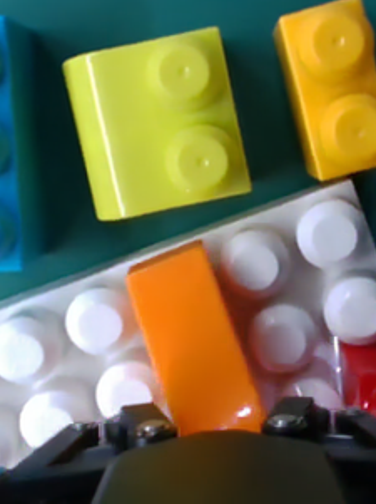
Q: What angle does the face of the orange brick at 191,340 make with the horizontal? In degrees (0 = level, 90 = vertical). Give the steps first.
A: Normal (right, down, forward): [-0.12, 0.03, -0.99]
Up: [-0.05, 0.16, -0.99]
Result: 9 degrees.
